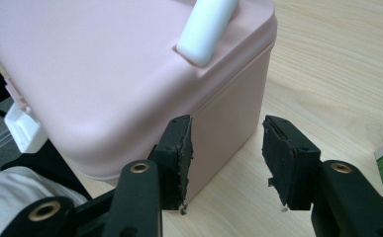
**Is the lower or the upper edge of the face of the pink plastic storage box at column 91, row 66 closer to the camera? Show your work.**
Normal (right, down, forward): x=-0.17, y=-0.49, z=-0.85
Result: Lower.

